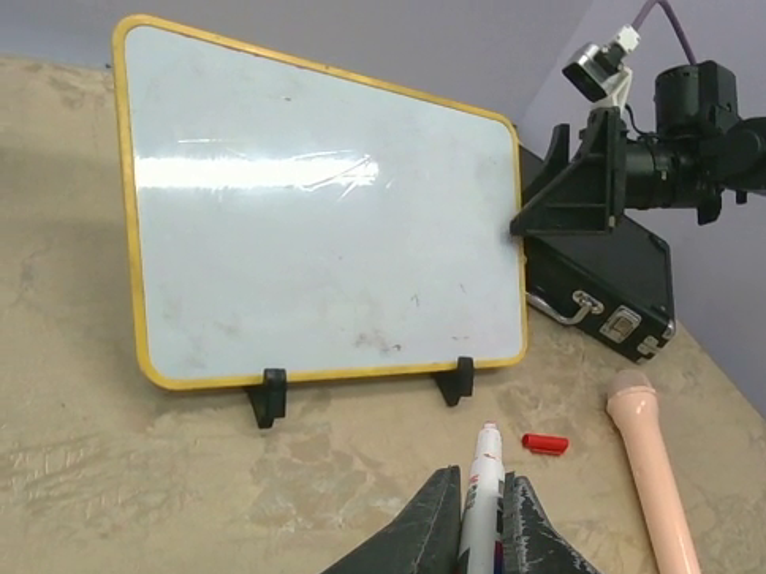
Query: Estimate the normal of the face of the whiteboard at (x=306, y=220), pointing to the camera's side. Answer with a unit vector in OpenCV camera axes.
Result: (0.50, -0.11, -0.86)
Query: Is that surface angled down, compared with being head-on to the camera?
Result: No.
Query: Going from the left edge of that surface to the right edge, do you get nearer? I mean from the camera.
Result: No.
